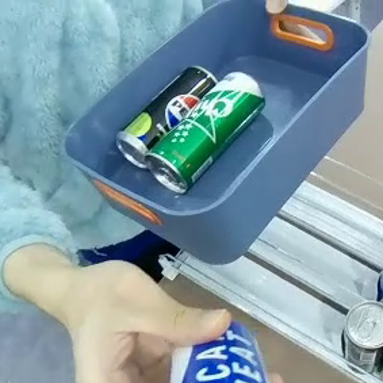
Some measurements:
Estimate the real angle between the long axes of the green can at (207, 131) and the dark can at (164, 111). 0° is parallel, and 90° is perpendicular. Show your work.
Ends: upper (257, 82); lower (159, 181)
Axis, lower to upper (right, down, forward): [0.63, -0.70, 0.33]
Other ends: right (208, 70); left (122, 154)
Other axis, left to right: [0.63, -0.72, 0.29]
Result: 3 degrees
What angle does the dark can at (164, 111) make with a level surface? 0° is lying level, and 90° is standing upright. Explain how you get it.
Ends: left (122, 154); right (208, 70)
Axis, right to left (right, down, forward): [-0.63, 0.72, -0.29]
Up: [-0.25, -0.56, -0.79]
Result: 1 degree
